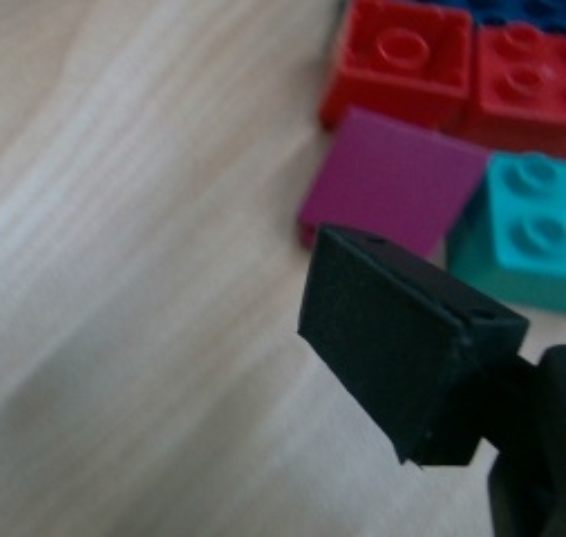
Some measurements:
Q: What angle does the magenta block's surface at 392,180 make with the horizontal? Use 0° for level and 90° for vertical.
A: 29°
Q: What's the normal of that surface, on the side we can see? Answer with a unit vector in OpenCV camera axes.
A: (0.05, 0.04, -1.00)
